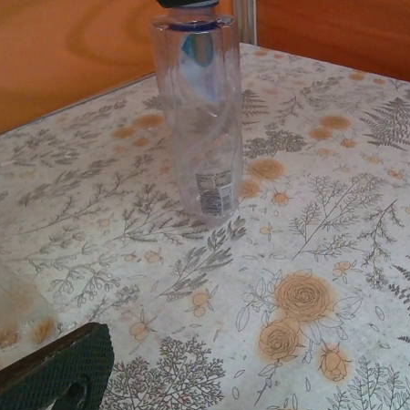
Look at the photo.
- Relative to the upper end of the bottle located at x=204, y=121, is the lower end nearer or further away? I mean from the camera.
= Further away.
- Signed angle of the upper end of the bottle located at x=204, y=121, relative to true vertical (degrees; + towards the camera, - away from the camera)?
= -5
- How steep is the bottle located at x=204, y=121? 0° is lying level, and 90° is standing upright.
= 84°.
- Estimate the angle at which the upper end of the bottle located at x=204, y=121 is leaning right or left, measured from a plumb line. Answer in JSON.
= {"direction": "right", "degrees": 2}
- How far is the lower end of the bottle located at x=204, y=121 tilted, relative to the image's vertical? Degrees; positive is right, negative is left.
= 5
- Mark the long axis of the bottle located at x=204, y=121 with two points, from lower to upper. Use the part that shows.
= x=213, y=225 and x=194, y=0
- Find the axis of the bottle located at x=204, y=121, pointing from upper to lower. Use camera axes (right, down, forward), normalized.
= [0.08, 0.83, 0.56]
